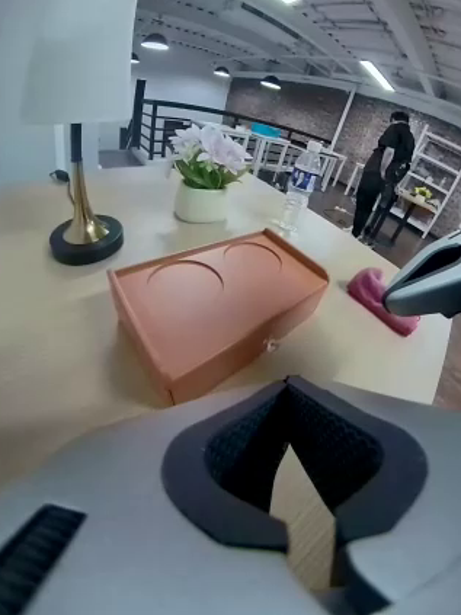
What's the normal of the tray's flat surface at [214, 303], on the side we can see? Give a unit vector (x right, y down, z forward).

x=0.14, y=-0.66, z=-0.74

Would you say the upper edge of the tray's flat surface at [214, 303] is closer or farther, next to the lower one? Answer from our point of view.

farther

